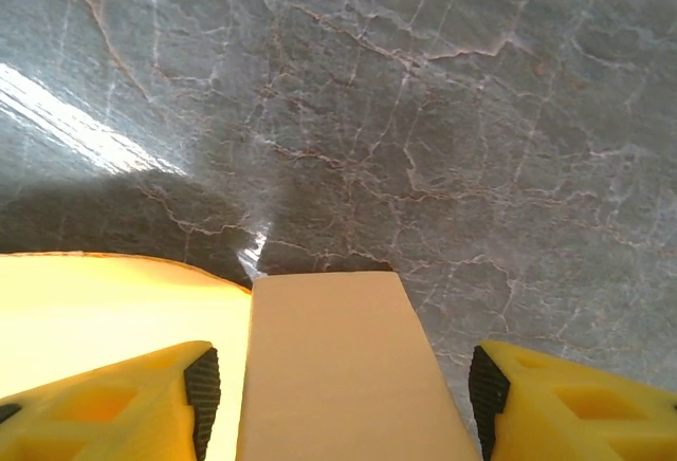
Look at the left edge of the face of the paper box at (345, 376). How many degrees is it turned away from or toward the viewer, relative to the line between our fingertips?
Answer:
toward by 2°
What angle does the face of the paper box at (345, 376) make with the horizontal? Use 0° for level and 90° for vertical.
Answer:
89°
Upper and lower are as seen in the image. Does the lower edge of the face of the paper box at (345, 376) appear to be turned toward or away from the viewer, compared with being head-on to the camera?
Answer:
toward
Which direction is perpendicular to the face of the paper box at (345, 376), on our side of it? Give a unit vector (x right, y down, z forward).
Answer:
(0.02, -0.88, -0.48)
